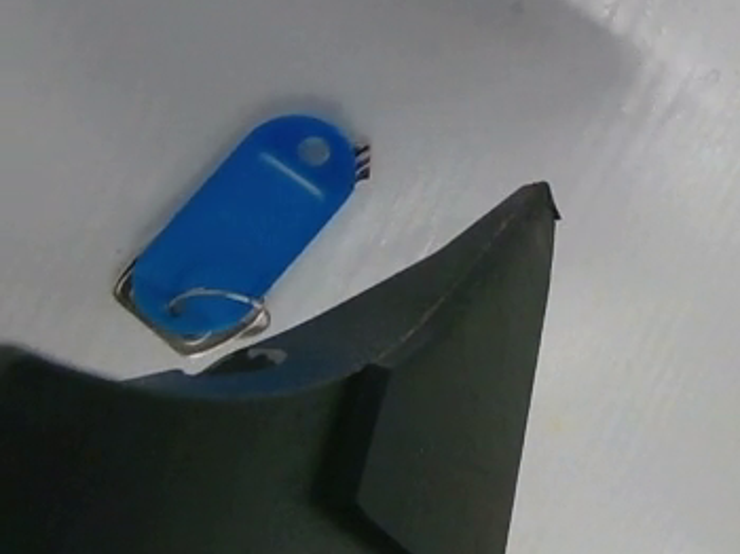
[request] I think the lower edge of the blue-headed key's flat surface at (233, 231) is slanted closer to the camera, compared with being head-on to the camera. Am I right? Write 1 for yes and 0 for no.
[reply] 0
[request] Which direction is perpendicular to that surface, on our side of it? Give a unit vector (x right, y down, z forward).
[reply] x=0.08, y=0.43, z=-0.90
